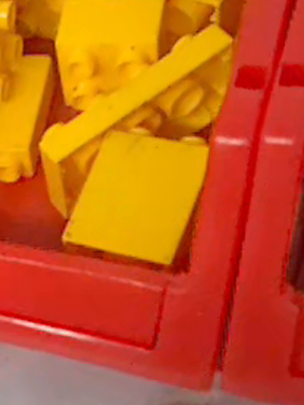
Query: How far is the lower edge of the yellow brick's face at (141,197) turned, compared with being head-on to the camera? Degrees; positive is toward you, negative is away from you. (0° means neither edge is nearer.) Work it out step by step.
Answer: Normal (right, down, forward): (-0.10, -0.55, -0.83)
Result: 34
